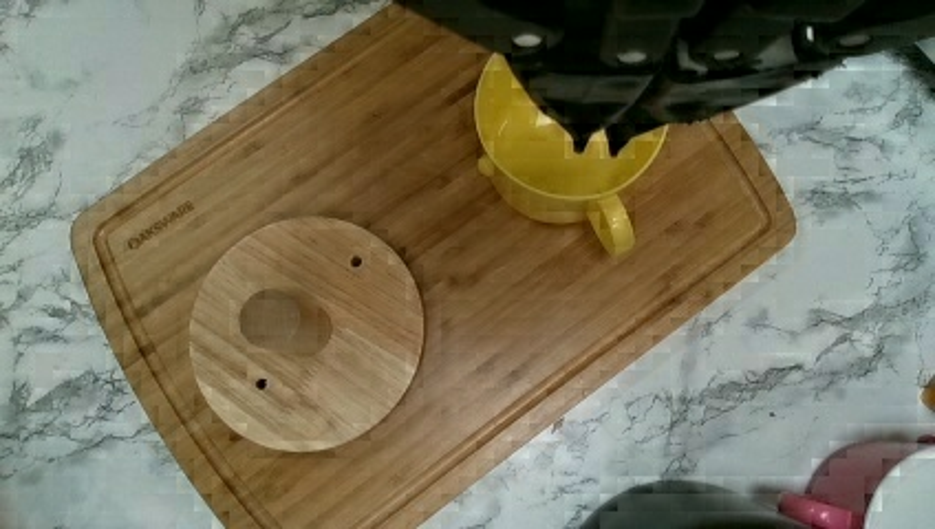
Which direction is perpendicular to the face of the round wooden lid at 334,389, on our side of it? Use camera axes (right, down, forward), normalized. [-0.05, -0.20, -0.98]
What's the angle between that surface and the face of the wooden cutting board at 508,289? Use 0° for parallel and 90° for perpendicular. 1°
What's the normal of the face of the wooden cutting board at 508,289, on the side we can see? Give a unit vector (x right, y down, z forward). [-0.04, -0.19, -0.98]
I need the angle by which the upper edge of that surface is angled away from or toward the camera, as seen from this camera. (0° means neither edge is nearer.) 9° away
